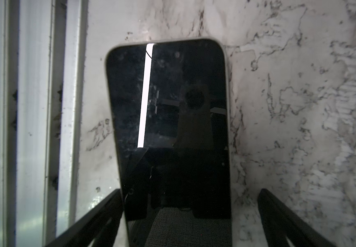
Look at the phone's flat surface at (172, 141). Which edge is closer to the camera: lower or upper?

Upper

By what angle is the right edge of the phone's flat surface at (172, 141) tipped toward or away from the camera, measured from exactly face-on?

9 degrees toward

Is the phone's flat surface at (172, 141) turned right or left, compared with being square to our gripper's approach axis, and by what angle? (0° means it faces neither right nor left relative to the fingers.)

2 degrees left

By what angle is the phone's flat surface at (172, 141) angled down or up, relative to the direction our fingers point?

21 degrees up

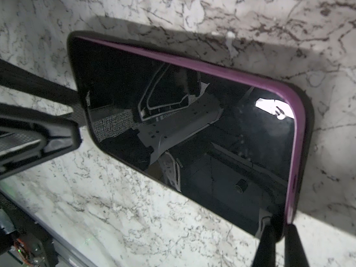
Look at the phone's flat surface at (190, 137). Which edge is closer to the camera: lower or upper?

Upper

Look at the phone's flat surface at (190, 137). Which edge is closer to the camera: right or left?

Right

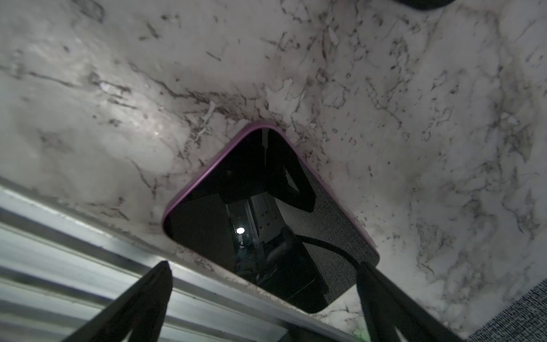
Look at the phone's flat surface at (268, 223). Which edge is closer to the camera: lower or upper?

Upper

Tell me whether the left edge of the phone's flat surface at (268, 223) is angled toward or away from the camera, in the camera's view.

Toward

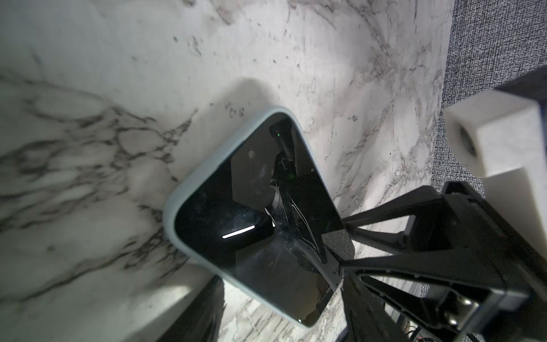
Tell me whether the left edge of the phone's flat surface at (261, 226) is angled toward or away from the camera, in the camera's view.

Toward

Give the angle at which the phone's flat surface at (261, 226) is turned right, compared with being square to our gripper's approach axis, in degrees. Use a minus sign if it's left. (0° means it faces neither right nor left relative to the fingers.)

36

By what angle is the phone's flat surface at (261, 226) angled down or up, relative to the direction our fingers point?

14 degrees up

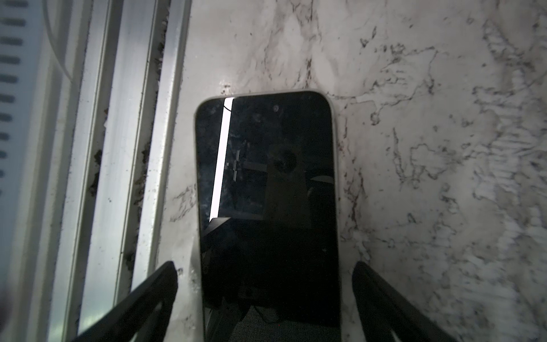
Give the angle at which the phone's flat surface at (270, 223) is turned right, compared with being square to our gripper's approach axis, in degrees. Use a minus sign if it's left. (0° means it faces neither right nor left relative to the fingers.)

-8

